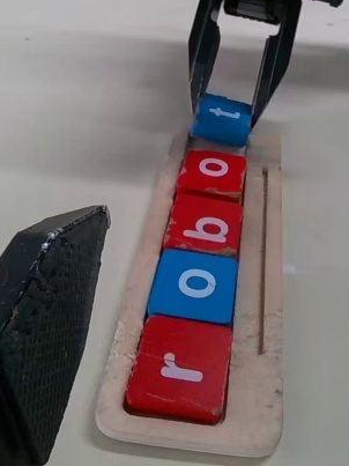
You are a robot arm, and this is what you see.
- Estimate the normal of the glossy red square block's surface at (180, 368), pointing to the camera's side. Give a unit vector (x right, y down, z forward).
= [0.03, -0.63, -0.78]
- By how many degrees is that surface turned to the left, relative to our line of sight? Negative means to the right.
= -2
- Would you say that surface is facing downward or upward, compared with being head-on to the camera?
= up
